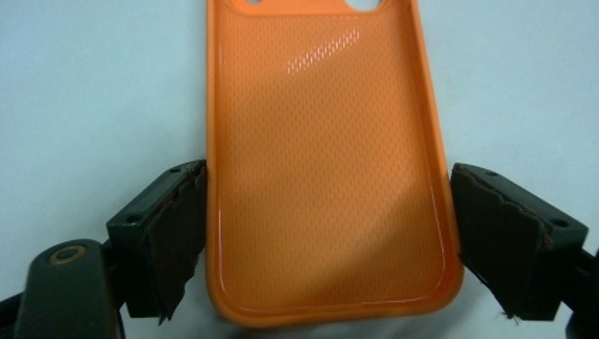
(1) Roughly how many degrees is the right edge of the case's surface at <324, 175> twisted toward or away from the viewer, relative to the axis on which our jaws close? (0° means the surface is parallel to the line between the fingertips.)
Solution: 0 degrees
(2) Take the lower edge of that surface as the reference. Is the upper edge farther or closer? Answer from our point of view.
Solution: farther
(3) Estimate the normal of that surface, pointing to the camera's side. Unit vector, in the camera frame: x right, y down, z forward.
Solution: [0.01, -0.24, -0.97]
